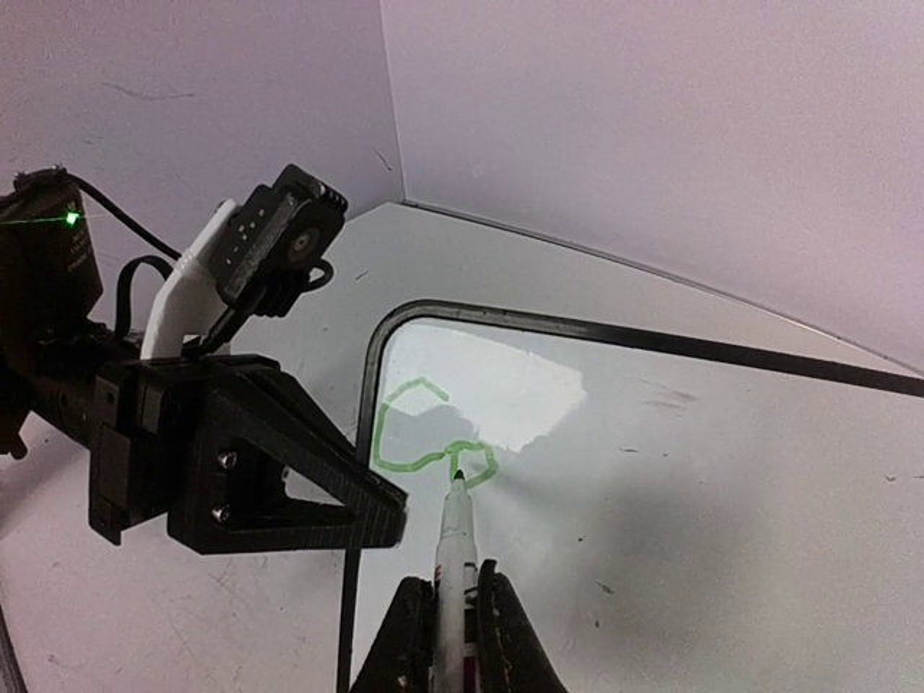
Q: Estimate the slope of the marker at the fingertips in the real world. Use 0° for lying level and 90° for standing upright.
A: 24 degrees.
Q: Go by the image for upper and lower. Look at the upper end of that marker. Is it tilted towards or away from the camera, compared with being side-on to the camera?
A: Away.
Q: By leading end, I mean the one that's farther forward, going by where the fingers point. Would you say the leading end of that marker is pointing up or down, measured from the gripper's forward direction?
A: Down.
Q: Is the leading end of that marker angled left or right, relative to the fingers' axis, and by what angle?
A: 1 degree right.
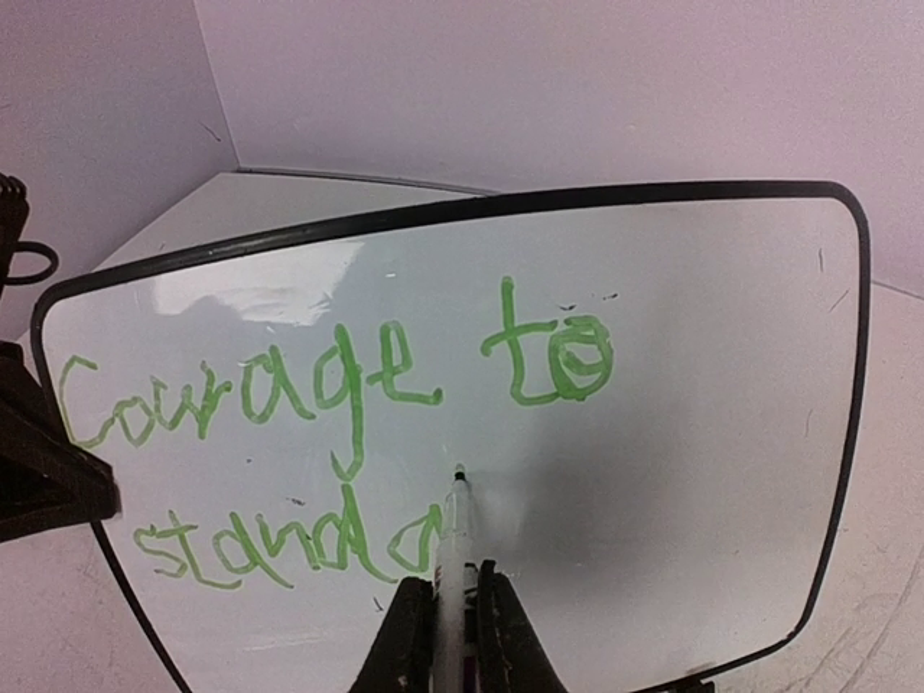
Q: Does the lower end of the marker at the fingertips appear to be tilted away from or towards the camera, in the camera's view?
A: Towards.
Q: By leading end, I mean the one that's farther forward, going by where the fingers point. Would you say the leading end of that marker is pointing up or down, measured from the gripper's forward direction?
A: Down.
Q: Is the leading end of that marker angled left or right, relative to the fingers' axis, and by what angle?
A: 1 degree right.
